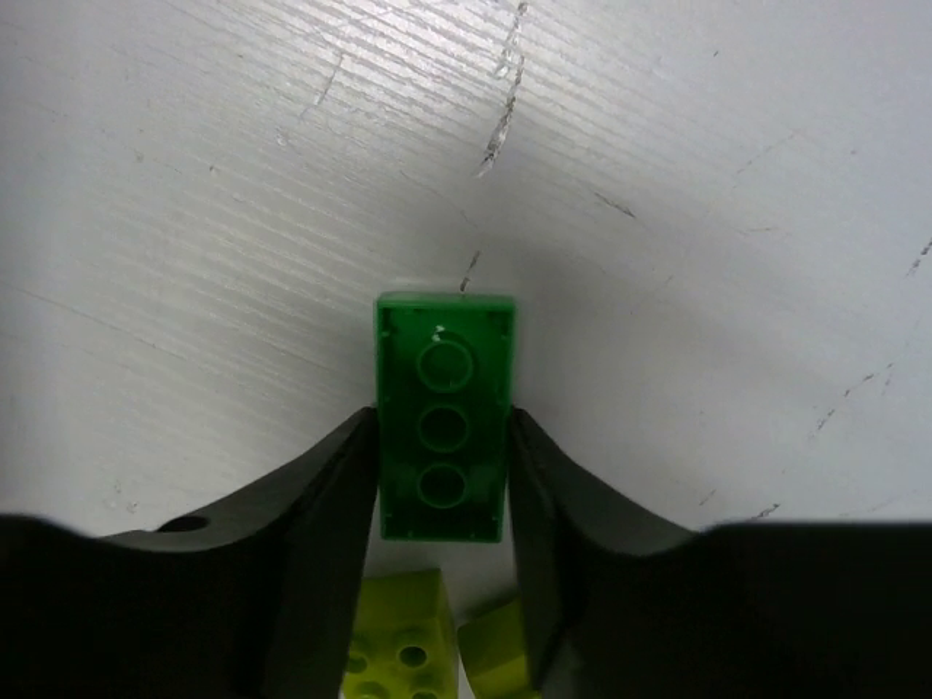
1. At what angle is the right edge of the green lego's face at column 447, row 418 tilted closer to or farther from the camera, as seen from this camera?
Closer by 2 degrees.
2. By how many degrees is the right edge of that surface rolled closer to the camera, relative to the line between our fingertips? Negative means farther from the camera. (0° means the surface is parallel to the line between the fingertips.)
0
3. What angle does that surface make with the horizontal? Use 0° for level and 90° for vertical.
2 degrees.
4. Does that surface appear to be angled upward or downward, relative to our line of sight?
Down.
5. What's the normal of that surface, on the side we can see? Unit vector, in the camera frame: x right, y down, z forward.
x=0.00, y=0.29, z=-0.96
